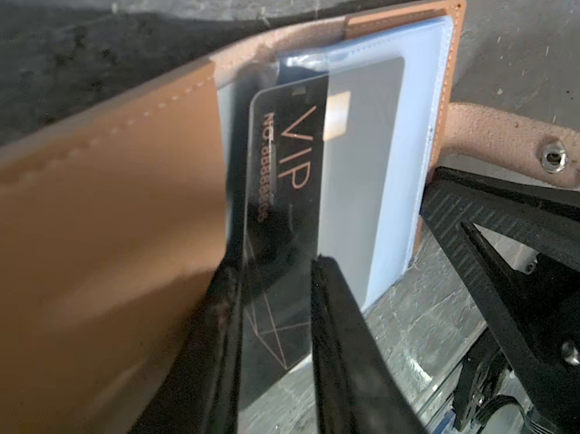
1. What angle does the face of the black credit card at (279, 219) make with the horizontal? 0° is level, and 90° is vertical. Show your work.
Normal (right, down, forward): [0.66, 0.48, -0.58]
Up: [0.65, 0.50, -0.57]
Result: 2 degrees
